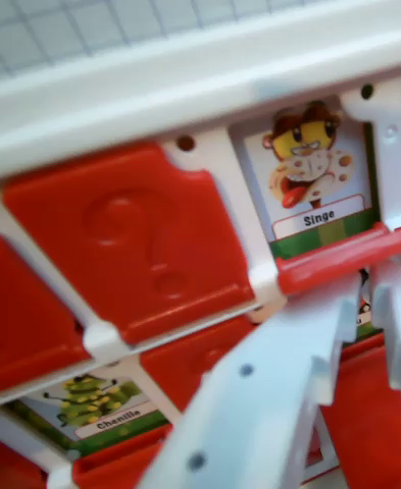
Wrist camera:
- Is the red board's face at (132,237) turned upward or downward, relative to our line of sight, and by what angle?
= 32 deg downward
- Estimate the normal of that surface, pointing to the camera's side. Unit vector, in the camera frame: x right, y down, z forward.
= [0.07, 0.54, -0.84]
